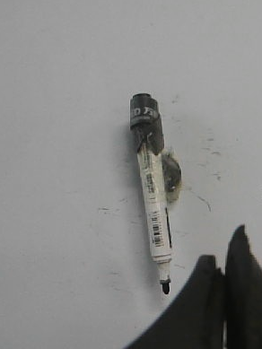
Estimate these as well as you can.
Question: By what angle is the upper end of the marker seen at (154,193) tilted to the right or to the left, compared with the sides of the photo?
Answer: 6 degrees to the left

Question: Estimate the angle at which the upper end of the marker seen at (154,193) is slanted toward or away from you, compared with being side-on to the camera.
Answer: 4 degrees away from me

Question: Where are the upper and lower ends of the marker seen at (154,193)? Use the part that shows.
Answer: (143,93) and (166,294)

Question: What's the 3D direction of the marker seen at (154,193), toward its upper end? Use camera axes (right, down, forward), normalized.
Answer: x=-0.10, y=-0.99, z=0.12

